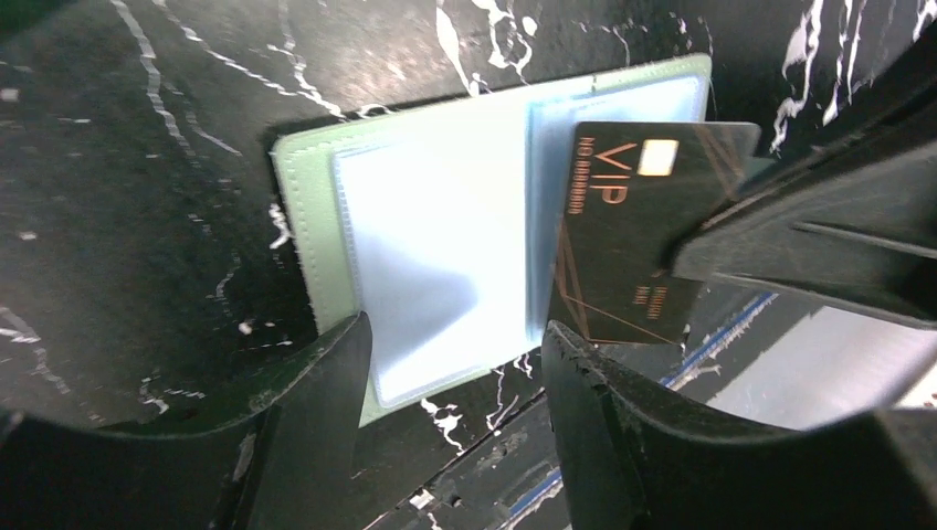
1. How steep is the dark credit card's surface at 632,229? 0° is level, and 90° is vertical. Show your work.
Normal (right, down, forward): x=-0.02, y=0.54, z=-0.84
Up: x=0.49, y=0.42, z=-0.76
Result: 30°
